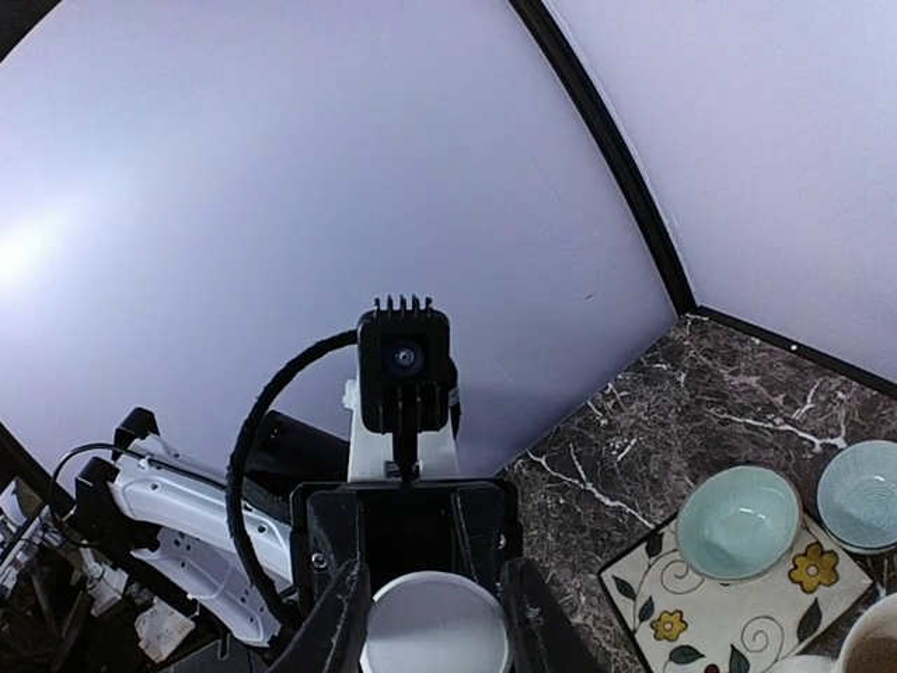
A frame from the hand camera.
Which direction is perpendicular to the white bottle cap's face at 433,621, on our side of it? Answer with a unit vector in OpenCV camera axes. [-0.05, -0.27, -0.96]
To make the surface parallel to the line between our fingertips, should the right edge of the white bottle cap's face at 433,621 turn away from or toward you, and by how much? Turn it 4 degrees away from me.
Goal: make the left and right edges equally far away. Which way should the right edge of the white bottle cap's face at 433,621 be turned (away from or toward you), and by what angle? Turn it 5 degrees away from me.
